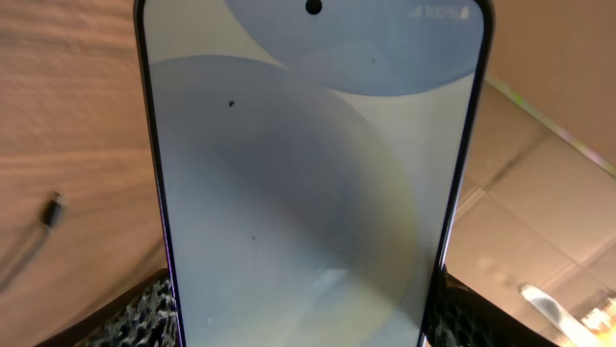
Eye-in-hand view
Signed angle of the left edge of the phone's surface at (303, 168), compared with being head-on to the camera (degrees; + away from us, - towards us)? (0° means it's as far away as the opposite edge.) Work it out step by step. Normal (right, down, forward): x=-0.01, y=0.33, z=-0.94
Result: 1
